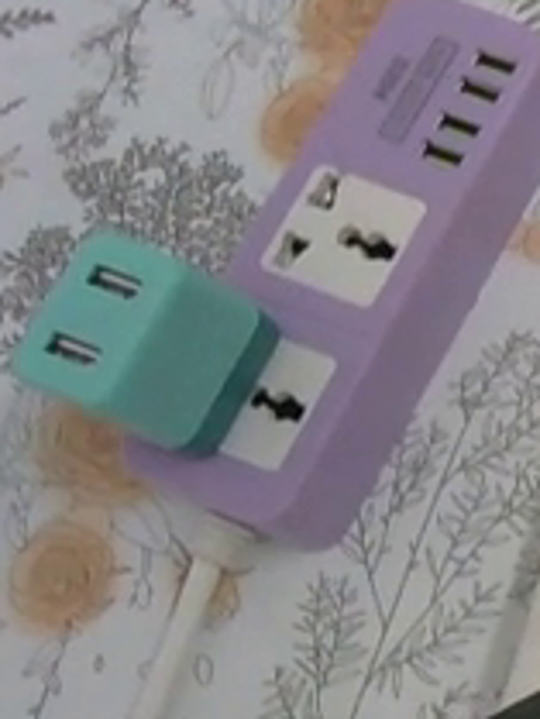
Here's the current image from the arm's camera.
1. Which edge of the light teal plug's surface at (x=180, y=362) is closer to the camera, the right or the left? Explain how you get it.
Normal (right, down, forward): (0.75, 0.34, -0.56)
Result: Left
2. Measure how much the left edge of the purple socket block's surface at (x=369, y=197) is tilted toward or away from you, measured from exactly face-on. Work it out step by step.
Normal (right, down, forward): (-0.43, -0.35, -0.83)
Result: 24° away
